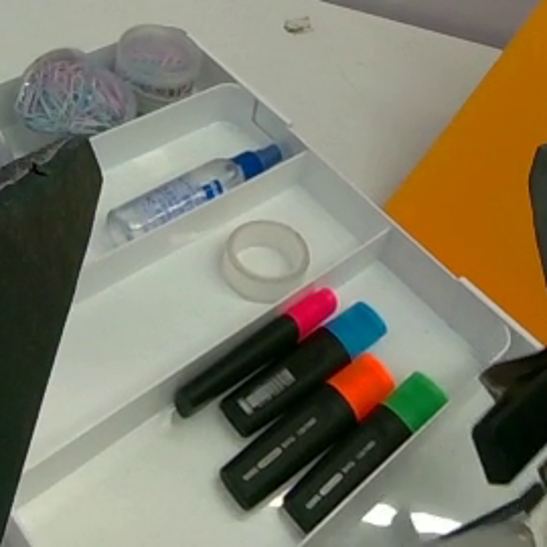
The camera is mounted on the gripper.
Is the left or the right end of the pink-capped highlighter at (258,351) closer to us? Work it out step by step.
Ends: right (336,296); left (176,409)
Axis, left to right (right, down, forward): x=0.76, y=-0.47, z=0.45
Result: the left end
